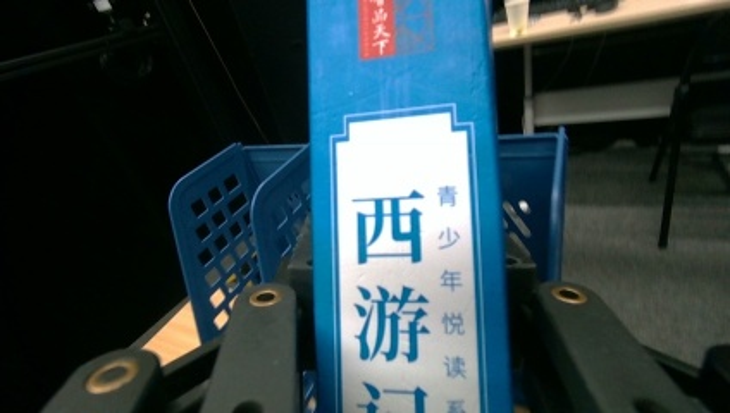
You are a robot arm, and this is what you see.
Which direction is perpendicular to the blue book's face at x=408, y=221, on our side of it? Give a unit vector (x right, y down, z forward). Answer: [-0.21, -0.02, -0.98]
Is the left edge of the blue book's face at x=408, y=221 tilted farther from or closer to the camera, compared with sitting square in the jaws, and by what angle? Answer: farther by 13 deg
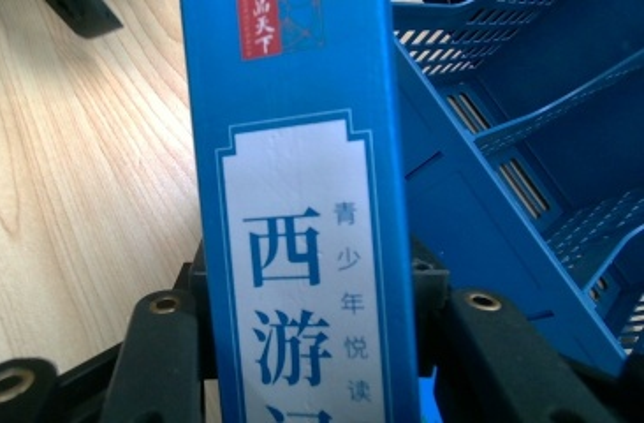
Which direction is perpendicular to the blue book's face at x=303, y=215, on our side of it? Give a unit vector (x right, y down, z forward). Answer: [-0.09, 0.10, -0.99]
